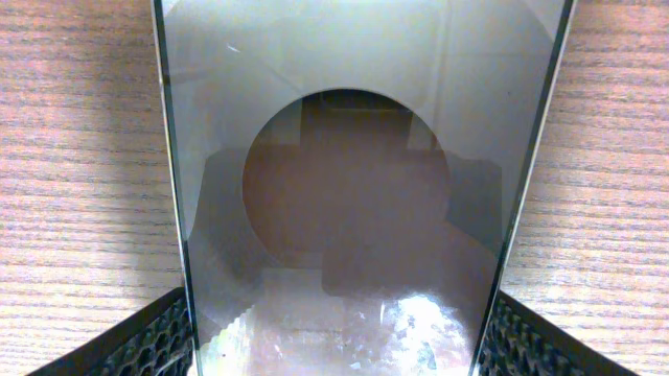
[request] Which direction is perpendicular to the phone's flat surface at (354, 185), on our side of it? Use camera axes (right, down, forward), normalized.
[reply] (-0.01, 0.32, -0.95)
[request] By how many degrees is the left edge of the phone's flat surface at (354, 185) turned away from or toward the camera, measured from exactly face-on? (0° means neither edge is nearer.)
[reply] 3 degrees toward
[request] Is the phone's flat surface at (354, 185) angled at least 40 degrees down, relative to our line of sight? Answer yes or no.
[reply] No
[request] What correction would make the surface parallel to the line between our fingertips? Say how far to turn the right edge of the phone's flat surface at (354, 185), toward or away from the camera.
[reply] 0 degrees
